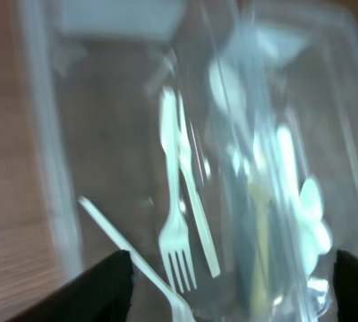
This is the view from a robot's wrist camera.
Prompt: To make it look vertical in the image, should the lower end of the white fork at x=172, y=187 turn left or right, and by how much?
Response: Turn it left by 4 deg

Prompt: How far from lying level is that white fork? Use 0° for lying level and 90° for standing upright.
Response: 1 deg

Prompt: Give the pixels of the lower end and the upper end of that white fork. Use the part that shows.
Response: x=179, y=292 and x=166, y=88

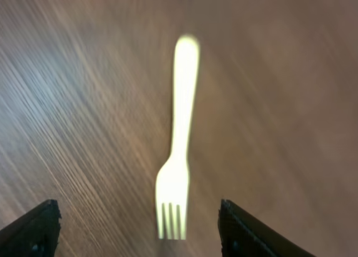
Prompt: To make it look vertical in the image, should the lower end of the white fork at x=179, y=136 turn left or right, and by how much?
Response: Turn it right by 6 deg

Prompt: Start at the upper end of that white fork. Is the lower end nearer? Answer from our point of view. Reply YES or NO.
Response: YES

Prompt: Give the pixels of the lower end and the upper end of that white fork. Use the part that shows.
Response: x=169, y=239 and x=189, y=35

